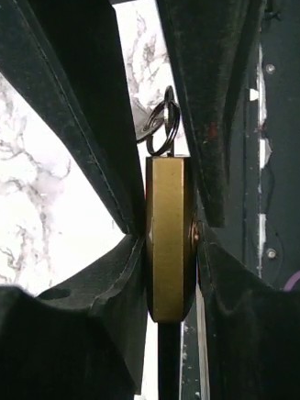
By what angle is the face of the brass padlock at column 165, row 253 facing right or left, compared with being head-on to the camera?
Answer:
left by 7 degrees
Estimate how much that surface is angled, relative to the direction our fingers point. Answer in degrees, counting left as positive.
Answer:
4
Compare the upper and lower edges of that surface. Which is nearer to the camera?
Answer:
upper
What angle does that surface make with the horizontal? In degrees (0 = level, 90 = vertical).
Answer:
16 degrees
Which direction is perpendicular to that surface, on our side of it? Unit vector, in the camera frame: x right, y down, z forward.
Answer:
(-0.16, 0.13, -0.98)
